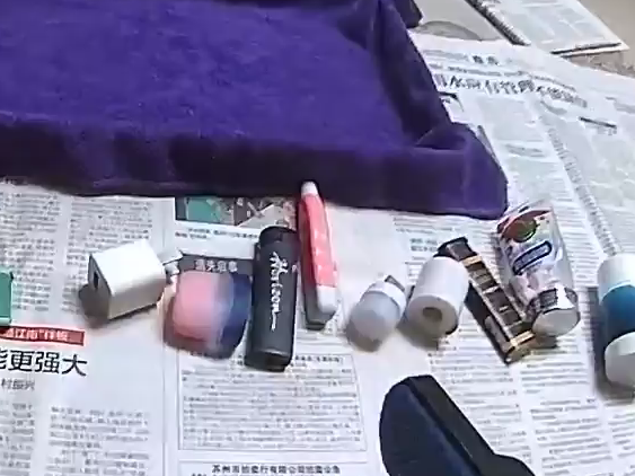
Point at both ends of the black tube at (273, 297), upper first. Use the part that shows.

(277, 225) and (268, 370)

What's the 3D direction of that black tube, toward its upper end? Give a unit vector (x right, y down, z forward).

x=-0.01, y=-0.77, z=0.64

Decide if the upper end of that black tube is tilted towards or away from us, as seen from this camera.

Away.

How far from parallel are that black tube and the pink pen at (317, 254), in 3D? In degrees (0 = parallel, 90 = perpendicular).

5°.

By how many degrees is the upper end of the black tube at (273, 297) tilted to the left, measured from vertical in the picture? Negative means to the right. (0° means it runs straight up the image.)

-3

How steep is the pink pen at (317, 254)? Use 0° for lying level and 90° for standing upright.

1°.

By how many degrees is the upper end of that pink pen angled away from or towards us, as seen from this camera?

37° away.

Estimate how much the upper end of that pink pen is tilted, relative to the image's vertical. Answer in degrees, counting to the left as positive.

6

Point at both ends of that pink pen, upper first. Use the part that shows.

(309, 182) and (324, 326)

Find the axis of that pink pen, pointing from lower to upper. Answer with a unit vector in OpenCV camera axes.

x=-0.09, y=-0.78, z=0.61

